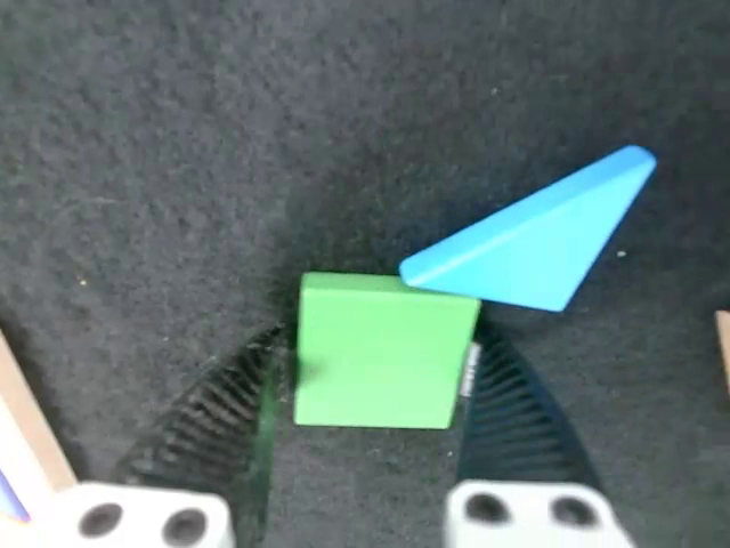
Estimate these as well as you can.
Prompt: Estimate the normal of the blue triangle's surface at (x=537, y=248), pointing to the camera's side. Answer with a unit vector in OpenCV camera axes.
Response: (0.04, 0.54, -0.84)

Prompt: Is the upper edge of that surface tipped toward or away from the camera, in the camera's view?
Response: Toward

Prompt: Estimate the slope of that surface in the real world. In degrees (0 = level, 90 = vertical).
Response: 6°

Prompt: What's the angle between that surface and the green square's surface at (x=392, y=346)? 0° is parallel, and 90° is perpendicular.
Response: 3°

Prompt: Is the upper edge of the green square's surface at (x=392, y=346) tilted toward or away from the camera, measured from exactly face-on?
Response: Toward

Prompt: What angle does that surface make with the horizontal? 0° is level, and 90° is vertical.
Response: 2°

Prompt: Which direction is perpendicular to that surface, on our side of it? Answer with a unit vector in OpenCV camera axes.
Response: (0.03, 0.49, -0.87)

